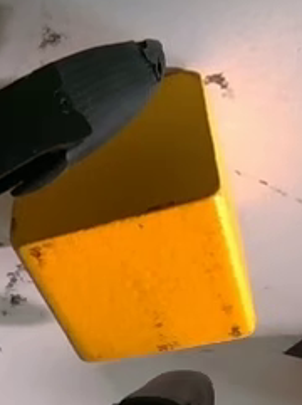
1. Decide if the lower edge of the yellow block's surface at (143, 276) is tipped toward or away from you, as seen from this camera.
away
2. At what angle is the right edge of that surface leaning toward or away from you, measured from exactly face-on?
3° away
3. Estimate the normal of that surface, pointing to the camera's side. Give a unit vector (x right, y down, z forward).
[0.05, 0.63, -0.77]
